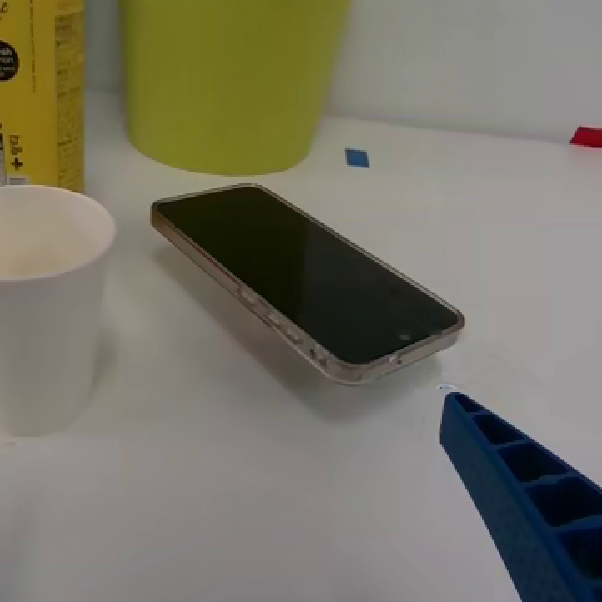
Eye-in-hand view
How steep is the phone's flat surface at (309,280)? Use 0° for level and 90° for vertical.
1°.
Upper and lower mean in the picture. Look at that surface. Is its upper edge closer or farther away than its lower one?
Farther away.
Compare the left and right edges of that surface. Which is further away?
The right edge.
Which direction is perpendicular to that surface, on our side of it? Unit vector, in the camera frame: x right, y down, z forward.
(0.16, -0.82, -0.55)
